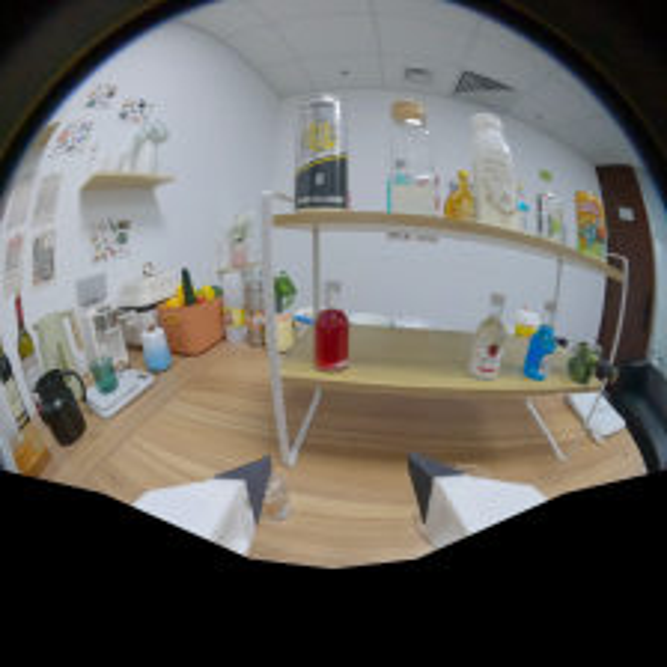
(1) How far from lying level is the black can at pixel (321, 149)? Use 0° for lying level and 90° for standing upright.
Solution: 89 deg
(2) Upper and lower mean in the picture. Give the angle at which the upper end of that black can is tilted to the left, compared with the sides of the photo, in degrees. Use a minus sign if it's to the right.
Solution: 0
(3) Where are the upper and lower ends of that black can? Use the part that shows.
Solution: (322, 96) and (321, 207)
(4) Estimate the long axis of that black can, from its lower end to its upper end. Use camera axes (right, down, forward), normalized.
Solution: (-0.01, -0.93, -0.36)
